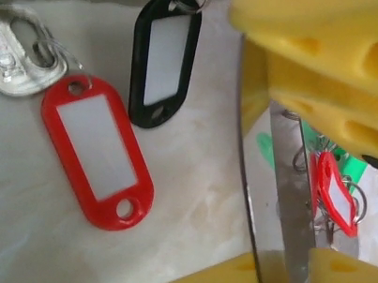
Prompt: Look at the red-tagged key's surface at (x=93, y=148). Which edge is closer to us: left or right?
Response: left

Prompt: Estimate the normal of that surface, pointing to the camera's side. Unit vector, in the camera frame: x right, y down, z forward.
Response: x=0.62, y=-0.09, z=-0.78

